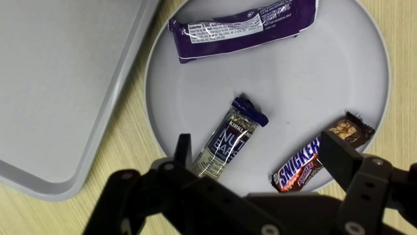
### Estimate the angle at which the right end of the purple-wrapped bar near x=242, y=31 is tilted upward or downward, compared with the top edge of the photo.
13° upward.

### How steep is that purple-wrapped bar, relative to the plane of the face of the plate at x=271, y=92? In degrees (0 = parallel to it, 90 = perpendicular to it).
0°.

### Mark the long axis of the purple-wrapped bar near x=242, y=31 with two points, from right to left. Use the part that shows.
x=319, y=14 and x=173, y=47

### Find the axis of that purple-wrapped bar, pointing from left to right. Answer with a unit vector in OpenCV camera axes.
x=0.97, y=-0.17, z=-0.15

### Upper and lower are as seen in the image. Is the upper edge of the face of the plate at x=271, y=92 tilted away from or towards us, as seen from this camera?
Towards us.

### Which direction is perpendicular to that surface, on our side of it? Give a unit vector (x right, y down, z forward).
x=-0.08, y=0.33, z=-0.94

